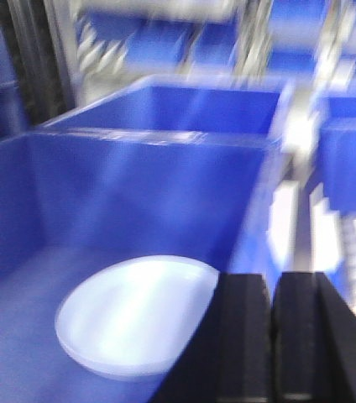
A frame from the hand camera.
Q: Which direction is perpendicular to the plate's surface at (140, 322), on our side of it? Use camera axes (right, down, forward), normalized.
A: x=0.00, y=-0.85, z=-0.52
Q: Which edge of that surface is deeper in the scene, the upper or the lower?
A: Upper.
